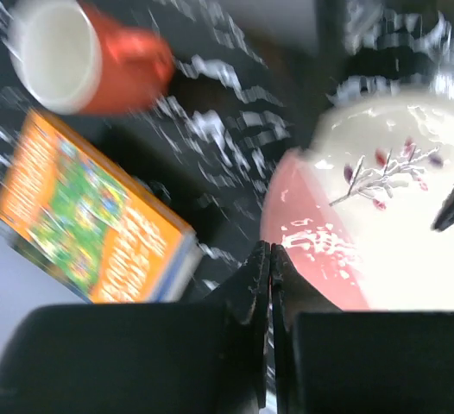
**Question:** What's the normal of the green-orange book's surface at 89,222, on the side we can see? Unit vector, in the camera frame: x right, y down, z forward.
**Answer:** (-0.44, 0.15, -0.89)

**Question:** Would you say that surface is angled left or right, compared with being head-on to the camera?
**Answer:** left

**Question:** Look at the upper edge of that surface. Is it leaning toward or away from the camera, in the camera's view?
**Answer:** toward the camera

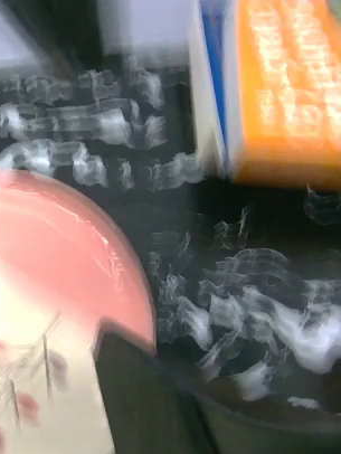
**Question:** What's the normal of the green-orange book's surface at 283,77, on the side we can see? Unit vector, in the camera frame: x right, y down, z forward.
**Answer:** (0.23, -0.51, -0.83)

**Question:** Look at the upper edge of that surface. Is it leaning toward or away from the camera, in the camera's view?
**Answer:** away from the camera

